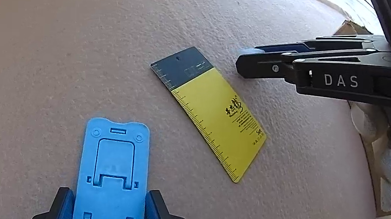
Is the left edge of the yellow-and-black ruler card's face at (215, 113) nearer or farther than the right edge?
nearer
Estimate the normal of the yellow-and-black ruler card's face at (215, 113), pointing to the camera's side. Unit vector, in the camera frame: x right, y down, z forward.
x=0.43, y=-0.42, z=-0.80
